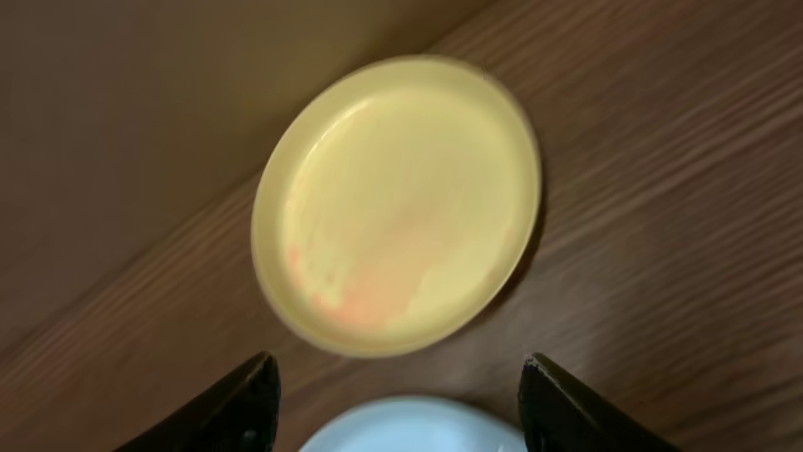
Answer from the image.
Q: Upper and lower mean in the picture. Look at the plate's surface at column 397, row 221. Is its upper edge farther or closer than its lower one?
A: Farther
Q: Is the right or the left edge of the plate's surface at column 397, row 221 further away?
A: Left
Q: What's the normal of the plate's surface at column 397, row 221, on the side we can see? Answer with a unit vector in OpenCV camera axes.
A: x=-0.39, y=-0.27, z=-0.88
